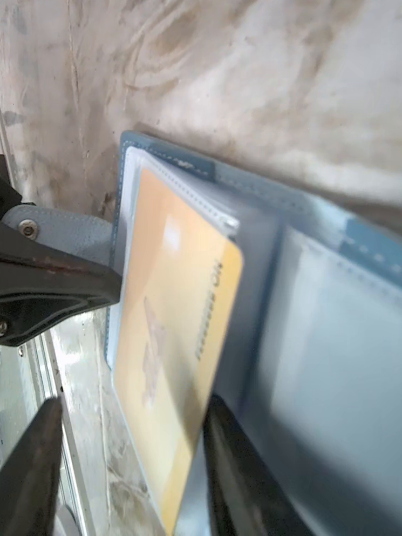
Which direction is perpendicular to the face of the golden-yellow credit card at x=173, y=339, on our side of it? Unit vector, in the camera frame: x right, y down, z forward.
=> (-0.84, 0.07, -0.53)
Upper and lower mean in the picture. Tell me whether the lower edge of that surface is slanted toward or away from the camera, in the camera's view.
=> Away
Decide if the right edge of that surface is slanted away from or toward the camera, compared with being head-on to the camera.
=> Toward
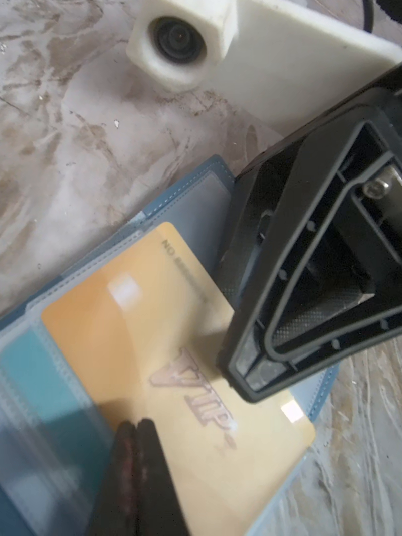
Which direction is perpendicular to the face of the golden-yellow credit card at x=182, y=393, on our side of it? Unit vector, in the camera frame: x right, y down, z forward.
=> (0.45, -0.27, -0.85)
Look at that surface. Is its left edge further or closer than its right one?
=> Closer
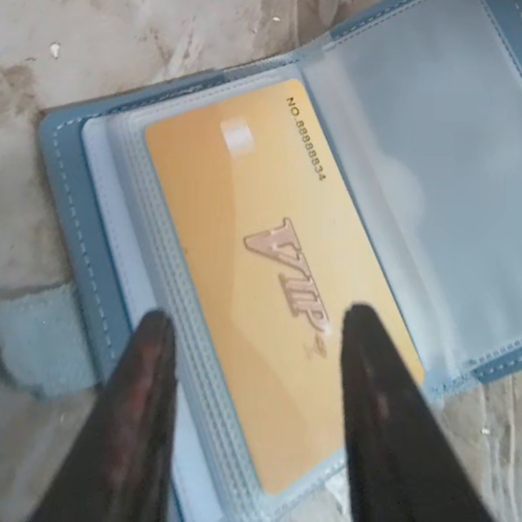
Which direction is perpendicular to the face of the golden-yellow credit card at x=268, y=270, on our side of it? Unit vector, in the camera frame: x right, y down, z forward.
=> (0.42, -0.14, -0.89)
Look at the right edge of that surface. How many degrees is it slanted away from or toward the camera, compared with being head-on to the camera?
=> Away by 26°
